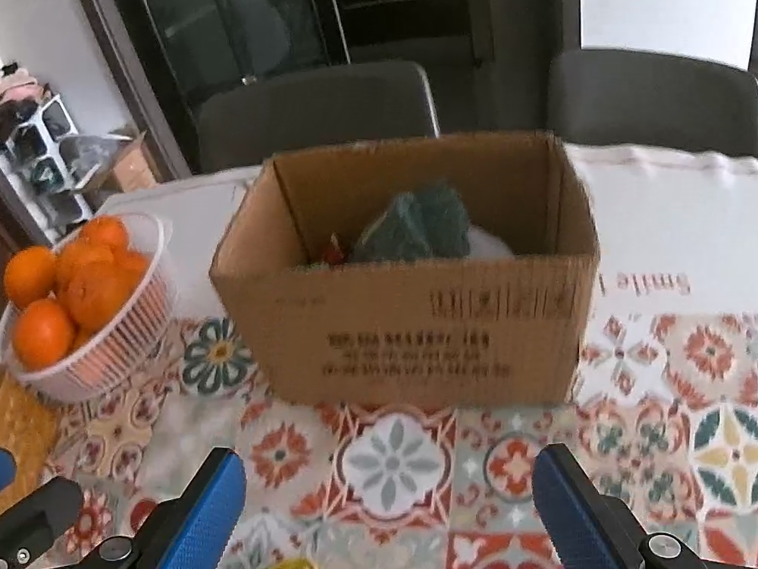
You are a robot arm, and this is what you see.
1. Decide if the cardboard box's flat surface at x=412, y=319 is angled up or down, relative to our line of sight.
down
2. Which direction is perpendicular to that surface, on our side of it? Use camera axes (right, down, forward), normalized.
[-0.13, 0.71, -0.69]
